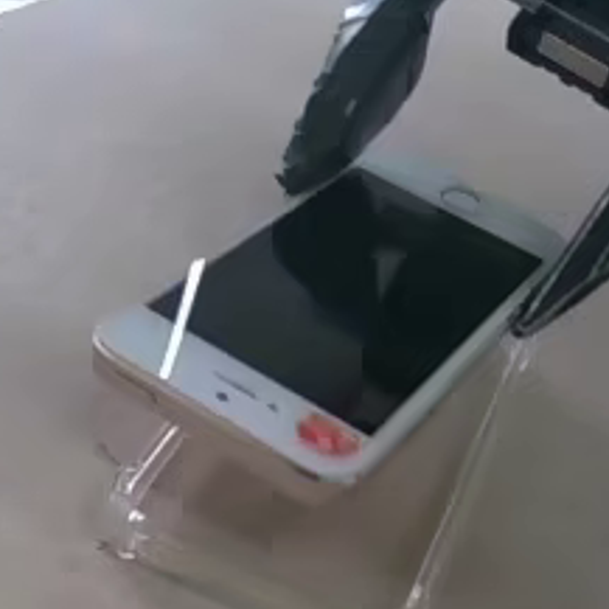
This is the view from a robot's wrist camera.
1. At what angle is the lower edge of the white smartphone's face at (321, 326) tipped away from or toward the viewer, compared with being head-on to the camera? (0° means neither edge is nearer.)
Toward by 57°.
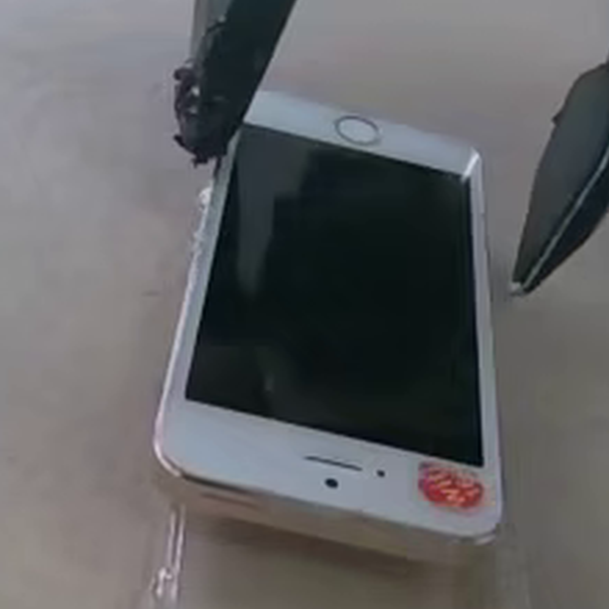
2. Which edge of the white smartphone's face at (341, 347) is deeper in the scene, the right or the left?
Right.
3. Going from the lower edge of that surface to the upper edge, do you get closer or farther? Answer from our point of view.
Farther.
